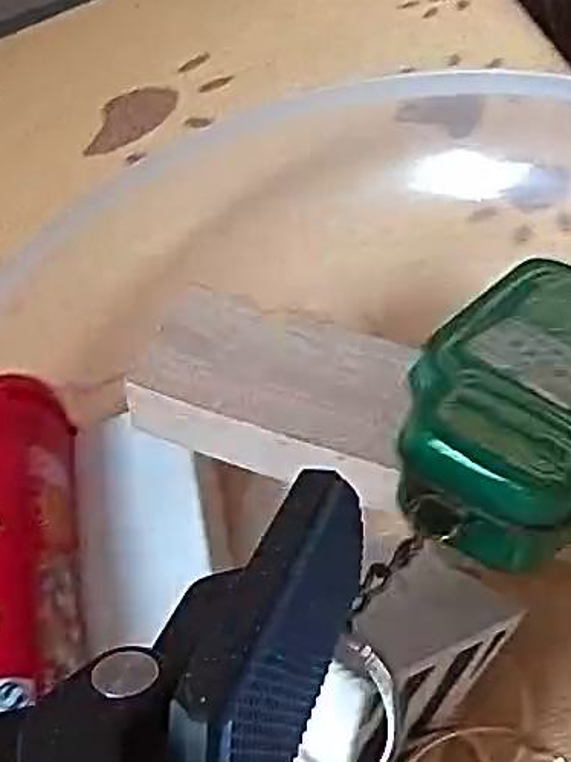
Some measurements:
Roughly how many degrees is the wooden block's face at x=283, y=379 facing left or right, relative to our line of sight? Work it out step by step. Normal (right, down, forward): (-0.20, -0.63, -0.75)
Result: 15° left
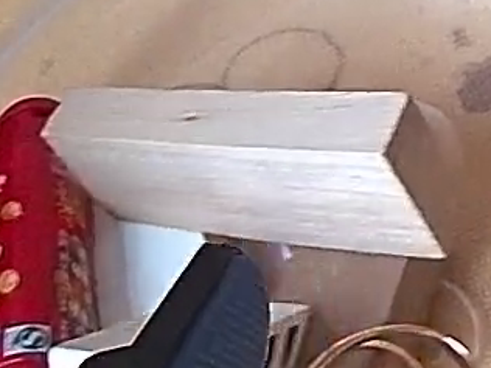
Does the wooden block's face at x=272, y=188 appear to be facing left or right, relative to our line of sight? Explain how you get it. Normal (right, down, forward): (-0.45, 0.75, -0.48)
Result: Left
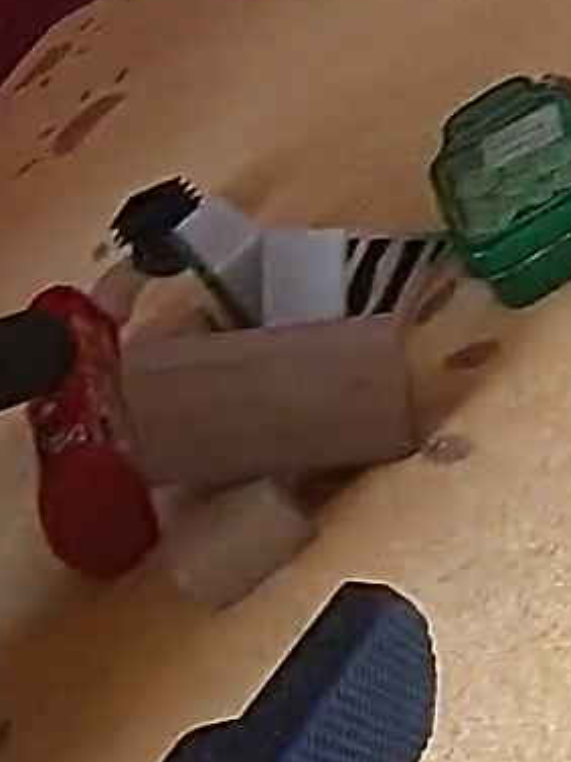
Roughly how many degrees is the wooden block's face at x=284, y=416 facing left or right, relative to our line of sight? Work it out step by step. Normal (right, down, forward): (0.03, 0.37, -0.93)
Result: 2° right
